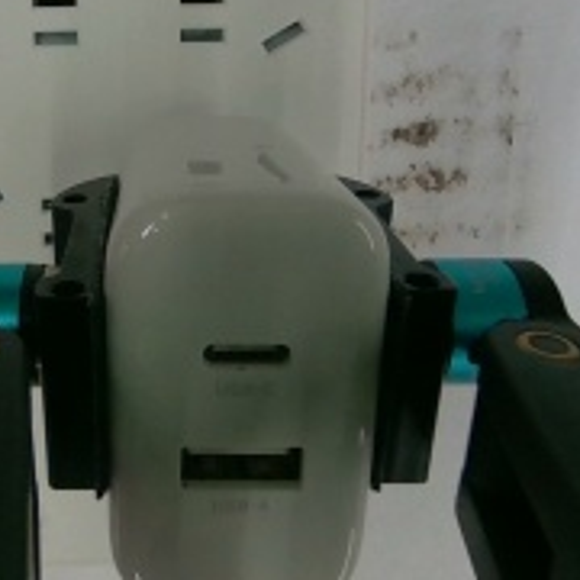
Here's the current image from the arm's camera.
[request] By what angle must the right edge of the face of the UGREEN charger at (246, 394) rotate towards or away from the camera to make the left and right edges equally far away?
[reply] Turn it 11° towards the camera
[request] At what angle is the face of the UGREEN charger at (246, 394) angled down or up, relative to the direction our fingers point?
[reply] 4° up
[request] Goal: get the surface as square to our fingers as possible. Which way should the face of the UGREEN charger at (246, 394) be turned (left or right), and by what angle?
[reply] Turn it 1° left
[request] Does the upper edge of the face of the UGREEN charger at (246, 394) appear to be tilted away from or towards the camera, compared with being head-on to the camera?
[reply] Towards
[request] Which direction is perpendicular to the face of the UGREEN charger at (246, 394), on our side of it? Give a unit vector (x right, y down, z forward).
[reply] x=0.22, y=0.37, z=-0.90
